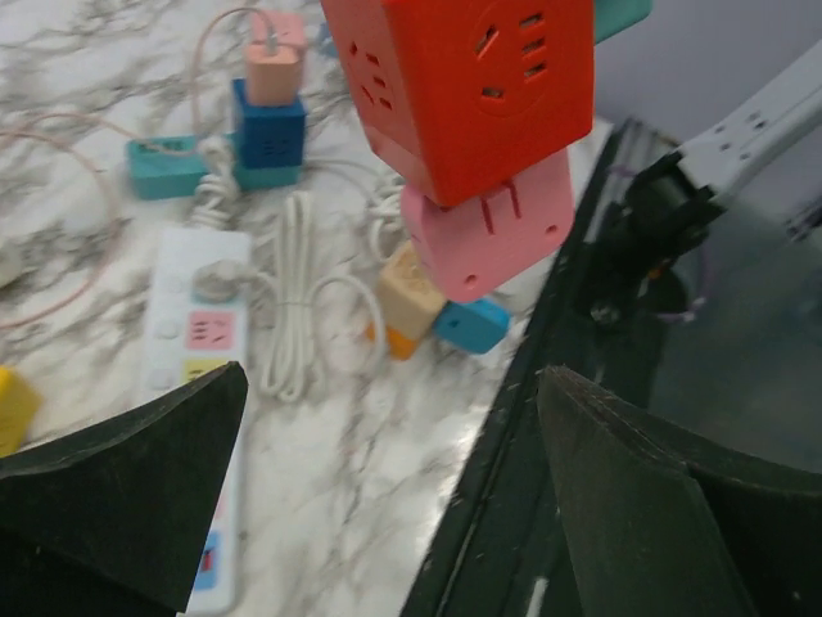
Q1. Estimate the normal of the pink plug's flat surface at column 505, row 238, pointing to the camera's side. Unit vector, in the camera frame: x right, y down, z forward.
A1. (0.43, 0.50, -0.75)

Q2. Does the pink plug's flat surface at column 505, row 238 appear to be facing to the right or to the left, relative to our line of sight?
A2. Right.

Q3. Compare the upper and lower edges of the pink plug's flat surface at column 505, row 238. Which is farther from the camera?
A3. Lower.

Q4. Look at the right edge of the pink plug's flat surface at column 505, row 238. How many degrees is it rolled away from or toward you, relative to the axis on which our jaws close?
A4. 26° away.

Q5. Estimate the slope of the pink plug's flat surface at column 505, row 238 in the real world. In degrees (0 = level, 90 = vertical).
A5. 61°.

